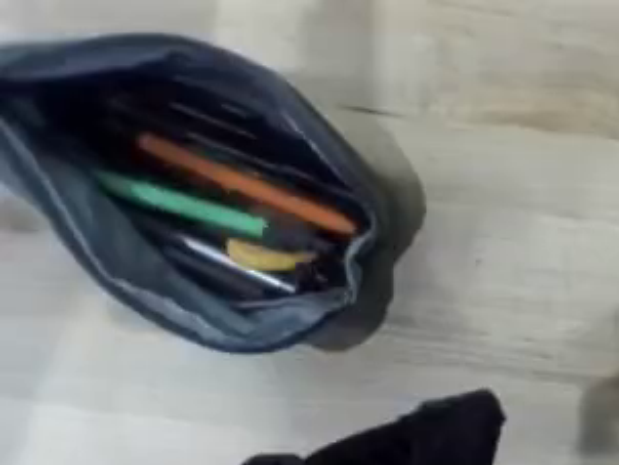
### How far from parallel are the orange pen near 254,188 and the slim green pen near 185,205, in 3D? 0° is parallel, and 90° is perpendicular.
6°

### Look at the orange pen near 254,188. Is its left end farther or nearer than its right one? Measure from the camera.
farther

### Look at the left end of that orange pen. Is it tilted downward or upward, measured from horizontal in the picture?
up

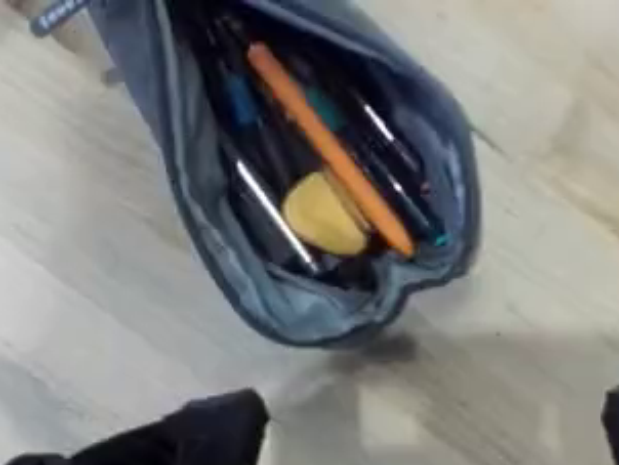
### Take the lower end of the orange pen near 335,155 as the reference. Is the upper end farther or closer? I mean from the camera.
farther

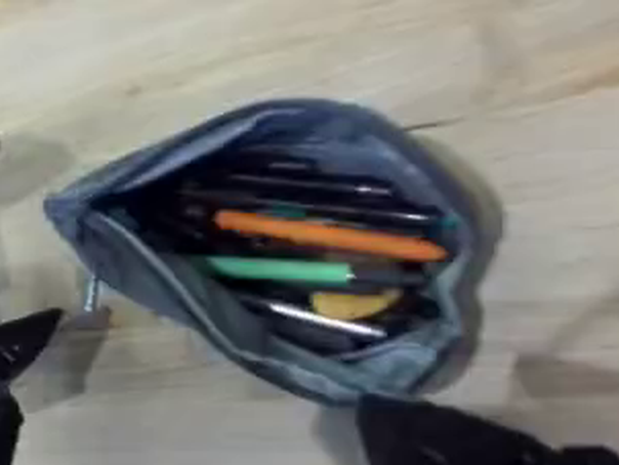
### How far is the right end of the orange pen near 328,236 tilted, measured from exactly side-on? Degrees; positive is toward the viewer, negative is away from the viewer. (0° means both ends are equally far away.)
20

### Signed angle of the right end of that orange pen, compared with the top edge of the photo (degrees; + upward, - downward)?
-9

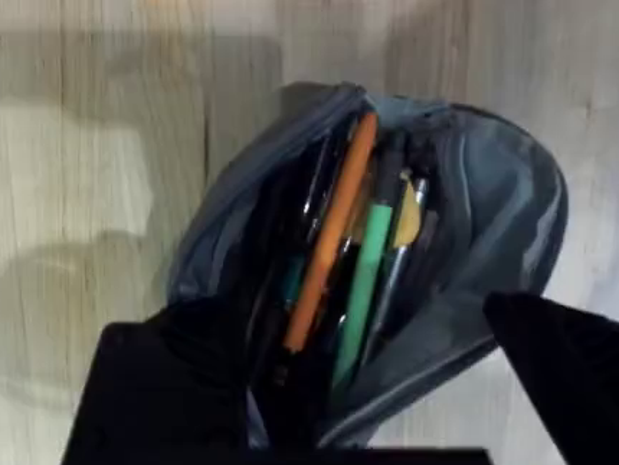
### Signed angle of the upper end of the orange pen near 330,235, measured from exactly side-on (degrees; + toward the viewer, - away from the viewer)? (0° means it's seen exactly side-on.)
3

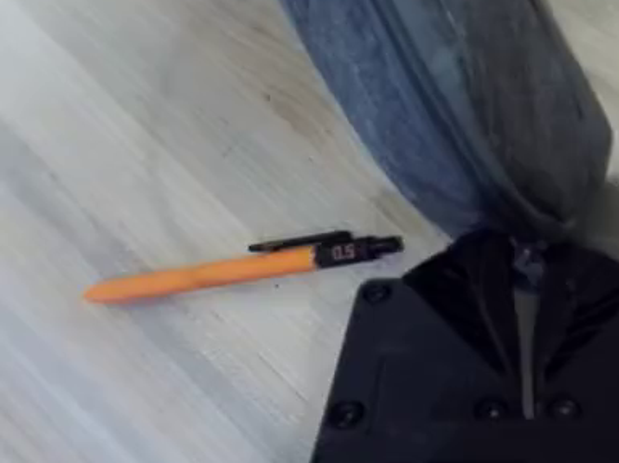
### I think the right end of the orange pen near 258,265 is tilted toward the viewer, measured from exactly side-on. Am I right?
yes

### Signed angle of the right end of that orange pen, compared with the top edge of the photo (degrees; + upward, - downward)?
11

